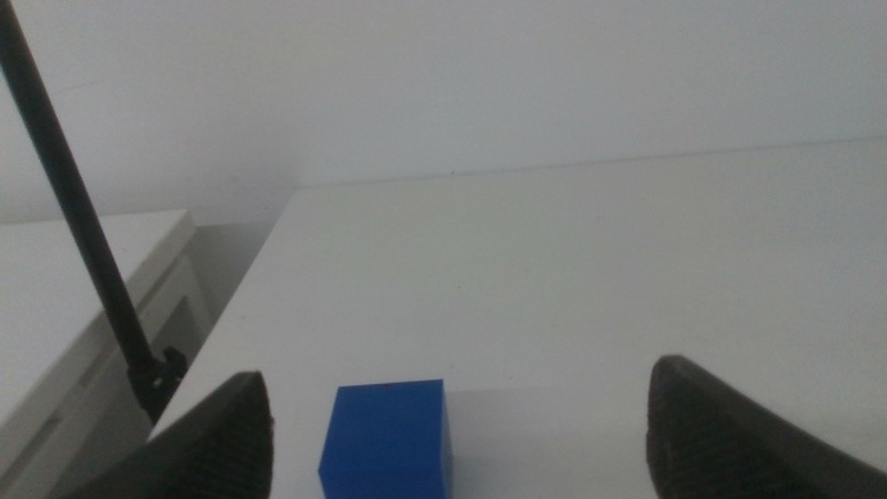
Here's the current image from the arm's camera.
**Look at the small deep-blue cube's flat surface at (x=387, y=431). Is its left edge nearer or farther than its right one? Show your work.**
Normal (right, down, forward): [-0.14, -0.84, -0.53]
Result: Farther

